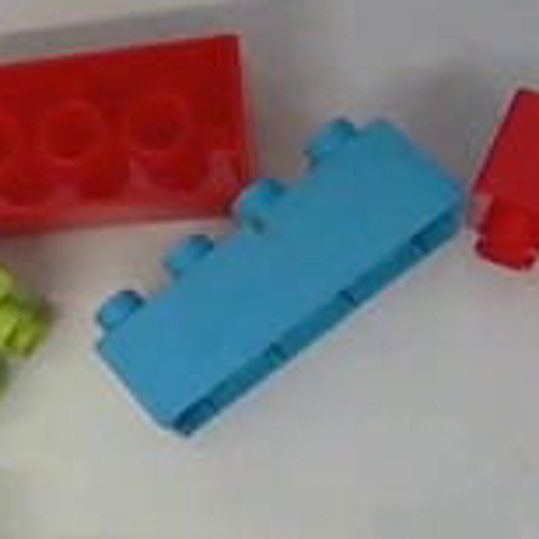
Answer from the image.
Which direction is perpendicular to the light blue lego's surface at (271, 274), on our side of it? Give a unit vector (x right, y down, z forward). x=-0.07, y=-0.18, z=-0.98
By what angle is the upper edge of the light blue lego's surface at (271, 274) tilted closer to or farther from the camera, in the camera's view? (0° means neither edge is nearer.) Farther from the camera by 10°.
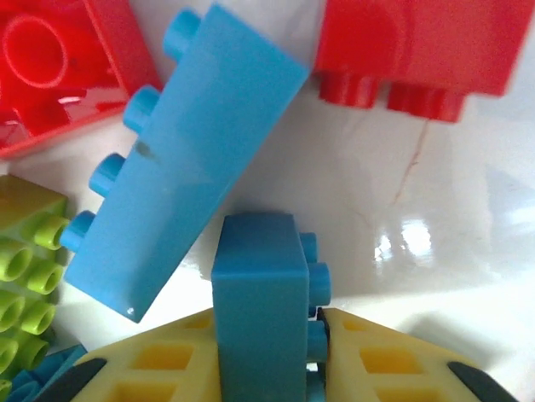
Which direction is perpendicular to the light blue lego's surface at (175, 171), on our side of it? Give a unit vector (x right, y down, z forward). x=-0.09, y=0.31, z=-0.95
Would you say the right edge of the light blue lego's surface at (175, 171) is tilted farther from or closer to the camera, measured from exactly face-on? Closer to the camera.
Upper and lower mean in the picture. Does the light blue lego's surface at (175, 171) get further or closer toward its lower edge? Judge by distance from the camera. Further.
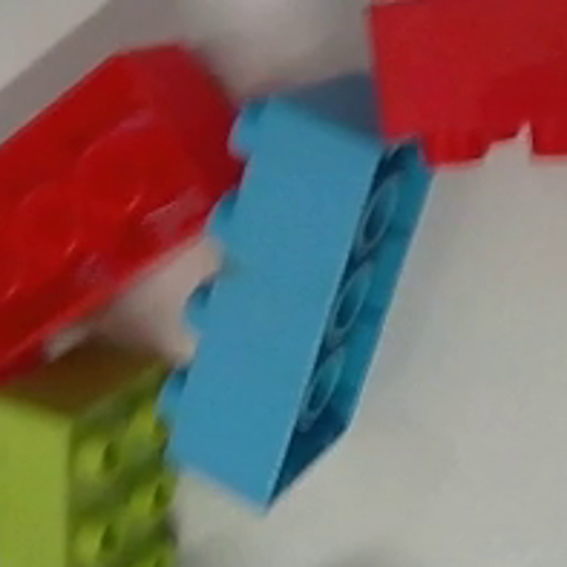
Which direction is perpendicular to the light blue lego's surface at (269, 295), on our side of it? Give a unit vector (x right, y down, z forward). x=-0.45, y=0.29, z=-0.85
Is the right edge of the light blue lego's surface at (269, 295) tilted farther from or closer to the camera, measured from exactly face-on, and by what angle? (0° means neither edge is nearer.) Closer to the camera by 29°.
